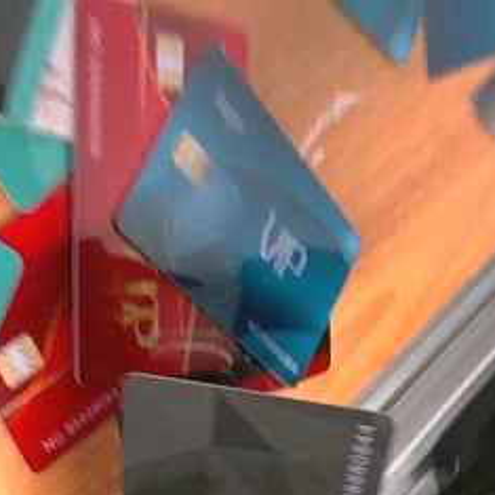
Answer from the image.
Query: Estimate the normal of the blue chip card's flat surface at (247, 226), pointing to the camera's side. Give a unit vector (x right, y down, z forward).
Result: (0.73, 0.04, -0.68)
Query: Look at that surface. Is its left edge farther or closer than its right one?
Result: Closer
